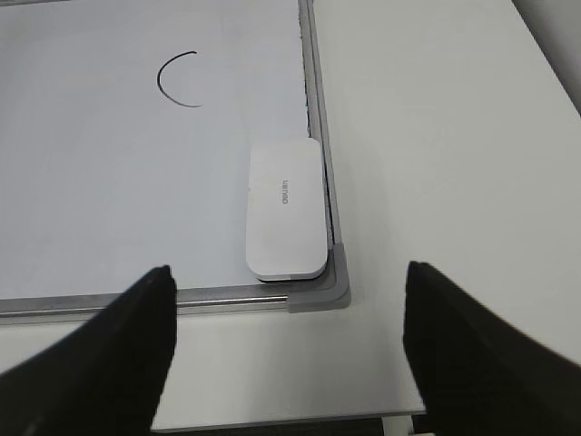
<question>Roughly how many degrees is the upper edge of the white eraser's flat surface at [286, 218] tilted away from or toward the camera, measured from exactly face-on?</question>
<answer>33° away</answer>
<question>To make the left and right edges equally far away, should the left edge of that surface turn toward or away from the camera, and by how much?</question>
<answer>Turn it 5° toward the camera</answer>
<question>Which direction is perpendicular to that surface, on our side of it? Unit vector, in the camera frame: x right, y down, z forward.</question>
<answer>[-0.07, -0.55, -0.83]</answer>
